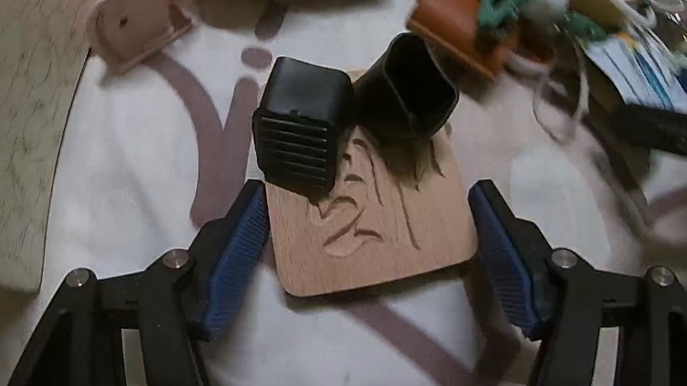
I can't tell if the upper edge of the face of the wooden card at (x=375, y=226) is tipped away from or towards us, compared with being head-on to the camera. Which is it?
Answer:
Away.
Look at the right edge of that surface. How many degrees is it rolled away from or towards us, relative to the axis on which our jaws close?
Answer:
4° away.
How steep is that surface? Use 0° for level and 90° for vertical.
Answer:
4°.
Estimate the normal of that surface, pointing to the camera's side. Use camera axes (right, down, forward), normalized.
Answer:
x=0.03, y=-0.27, z=-0.96
